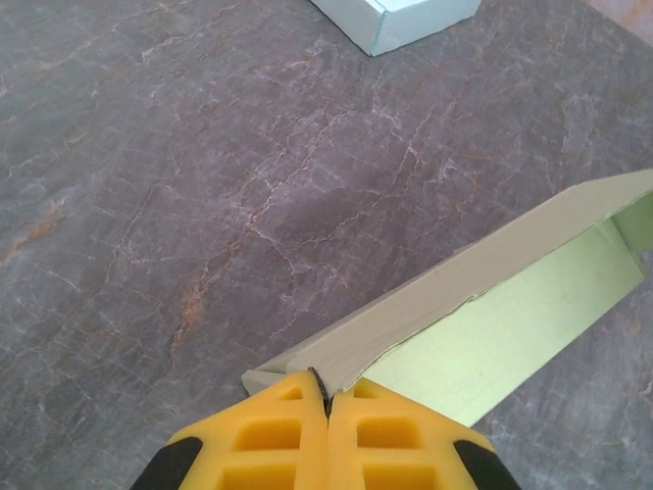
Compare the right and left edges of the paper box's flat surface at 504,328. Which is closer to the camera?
The left edge.
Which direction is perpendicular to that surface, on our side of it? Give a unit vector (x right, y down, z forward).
(0.33, -0.13, -0.93)
